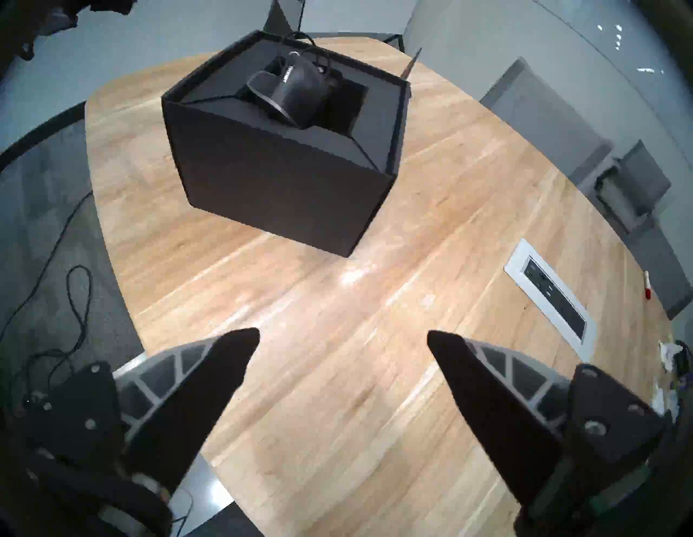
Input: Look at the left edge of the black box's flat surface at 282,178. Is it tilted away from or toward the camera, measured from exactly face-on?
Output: away
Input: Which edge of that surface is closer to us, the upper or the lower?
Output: upper
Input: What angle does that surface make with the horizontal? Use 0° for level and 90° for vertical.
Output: 90 degrees
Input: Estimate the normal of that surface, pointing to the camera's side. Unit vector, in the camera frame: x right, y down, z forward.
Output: [-0.20, 0.84, -0.50]
